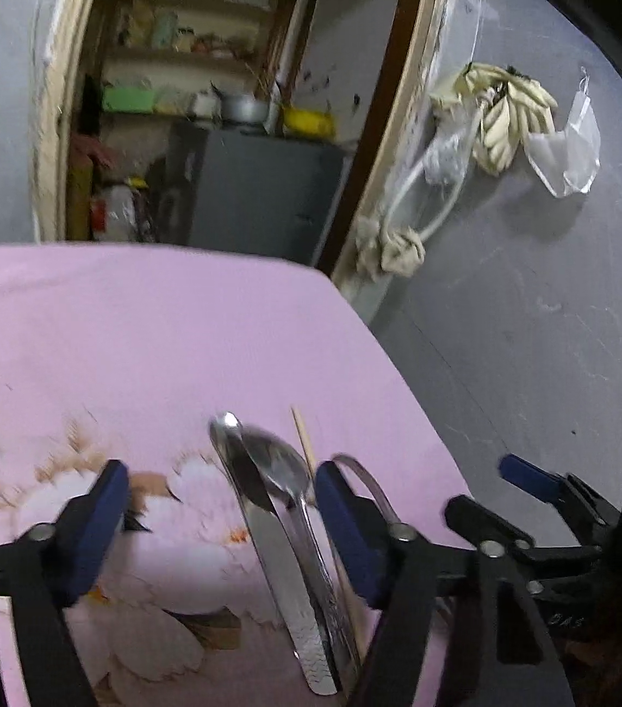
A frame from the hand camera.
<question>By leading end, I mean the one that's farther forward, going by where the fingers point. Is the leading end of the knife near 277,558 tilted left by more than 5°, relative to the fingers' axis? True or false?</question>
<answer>True.</answer>
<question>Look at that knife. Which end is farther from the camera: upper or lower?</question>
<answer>The upper end.</answer>
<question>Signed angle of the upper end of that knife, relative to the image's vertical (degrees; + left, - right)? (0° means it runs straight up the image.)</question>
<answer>22</answer>
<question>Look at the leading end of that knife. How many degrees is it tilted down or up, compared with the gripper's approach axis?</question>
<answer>Up by 31°.</answer>
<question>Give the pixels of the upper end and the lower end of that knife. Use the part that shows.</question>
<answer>222,415 and 332,694</answer>
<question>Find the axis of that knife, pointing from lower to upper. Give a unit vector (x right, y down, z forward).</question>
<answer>[-0.46, -0.65, 0.61]</answer>
